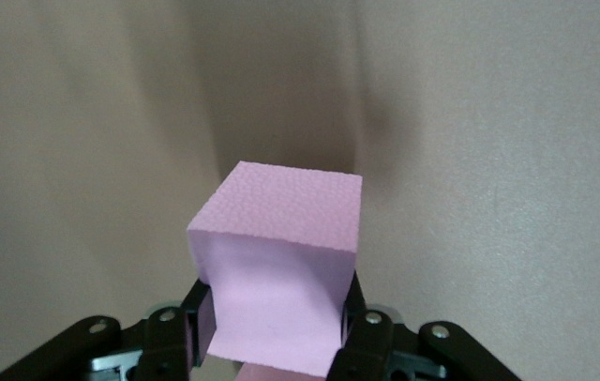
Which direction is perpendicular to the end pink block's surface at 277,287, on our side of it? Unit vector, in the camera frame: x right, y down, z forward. [-0.20, 0.46, -0.87]
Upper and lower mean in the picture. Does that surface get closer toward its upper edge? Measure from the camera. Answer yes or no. yes
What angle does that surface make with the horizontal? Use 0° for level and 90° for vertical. 8 deg
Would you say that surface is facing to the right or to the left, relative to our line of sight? to the left
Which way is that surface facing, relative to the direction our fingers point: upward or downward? downward
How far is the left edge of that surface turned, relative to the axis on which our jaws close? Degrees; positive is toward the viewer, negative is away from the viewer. -11
